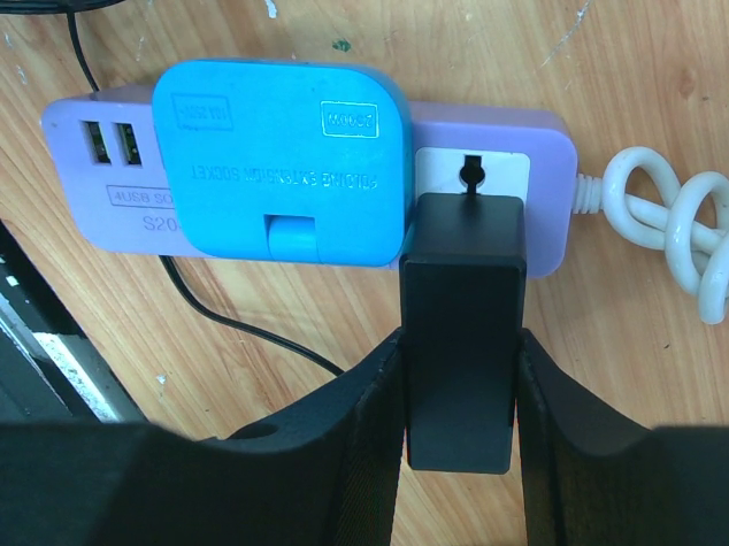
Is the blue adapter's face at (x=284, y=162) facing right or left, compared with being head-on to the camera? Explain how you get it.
Normal (right, down, forward): (-0.23, 0.44, -0.87)
Result: left
